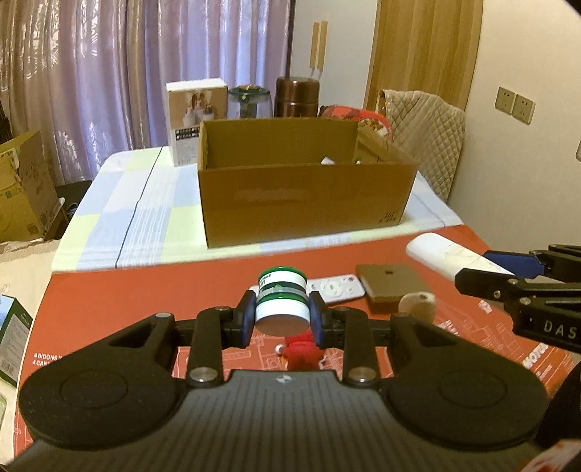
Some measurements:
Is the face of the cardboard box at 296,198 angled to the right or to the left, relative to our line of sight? to the right
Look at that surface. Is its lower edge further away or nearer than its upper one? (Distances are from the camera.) further away
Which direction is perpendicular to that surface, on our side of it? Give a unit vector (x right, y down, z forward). x=0.27, y=0.66, z=-0.71
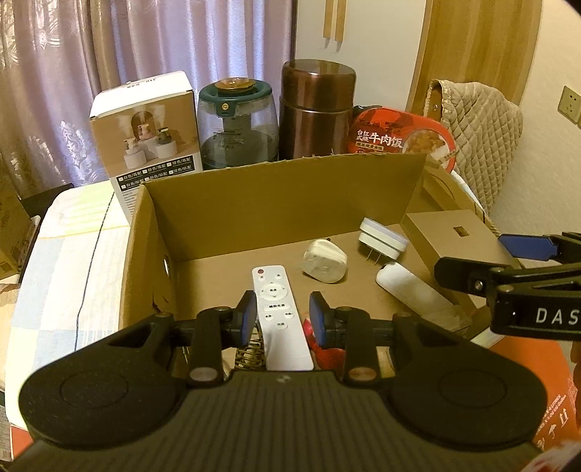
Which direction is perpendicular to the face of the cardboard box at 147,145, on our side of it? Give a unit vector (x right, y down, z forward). x=0.45, y=0.68, z=-0.57
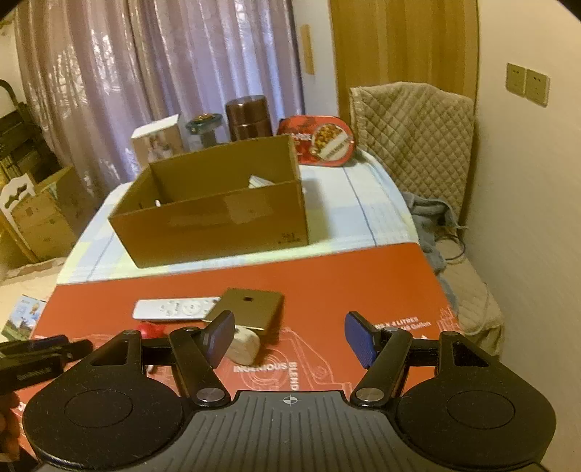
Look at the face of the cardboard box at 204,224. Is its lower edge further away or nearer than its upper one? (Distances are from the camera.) further away
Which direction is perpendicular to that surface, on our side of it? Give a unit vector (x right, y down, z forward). x=0.07, y=0.66, z=-0.75
